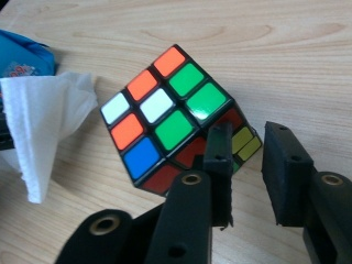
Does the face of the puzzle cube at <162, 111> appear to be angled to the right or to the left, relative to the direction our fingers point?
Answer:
To the left.
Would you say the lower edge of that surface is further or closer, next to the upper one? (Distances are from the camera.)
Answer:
Closer.
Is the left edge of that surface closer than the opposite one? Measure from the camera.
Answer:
Nope.
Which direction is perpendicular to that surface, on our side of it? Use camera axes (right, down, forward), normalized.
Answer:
x=-0.40, y=-0.42, z=-0.81
